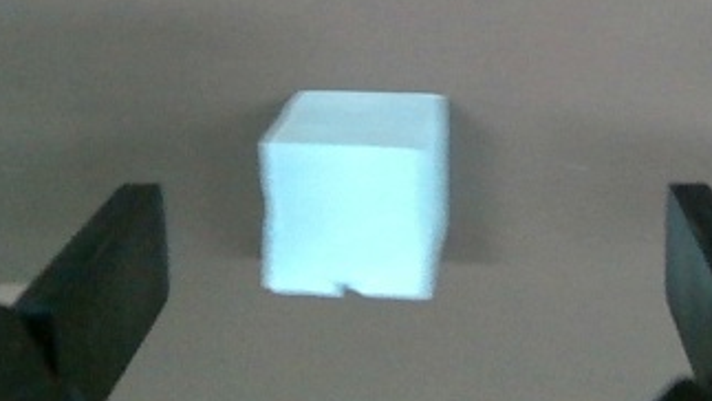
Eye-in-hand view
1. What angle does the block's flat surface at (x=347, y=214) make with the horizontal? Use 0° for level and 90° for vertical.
4°
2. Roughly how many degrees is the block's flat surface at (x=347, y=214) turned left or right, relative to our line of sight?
11° left
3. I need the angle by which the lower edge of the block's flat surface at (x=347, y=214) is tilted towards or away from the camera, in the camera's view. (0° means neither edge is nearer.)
23° away
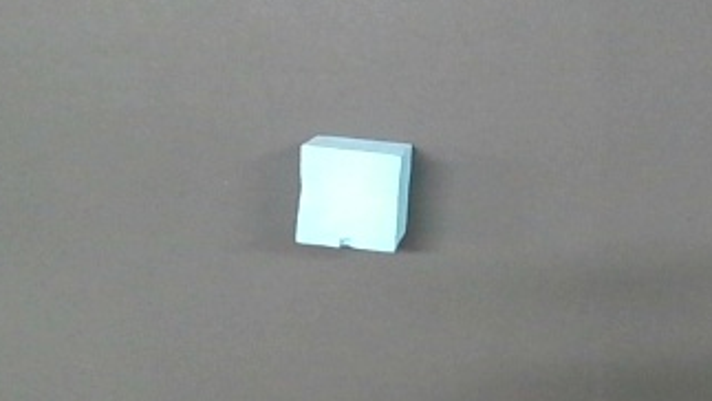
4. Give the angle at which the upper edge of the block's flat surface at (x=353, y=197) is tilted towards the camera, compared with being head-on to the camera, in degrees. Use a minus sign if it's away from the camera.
10
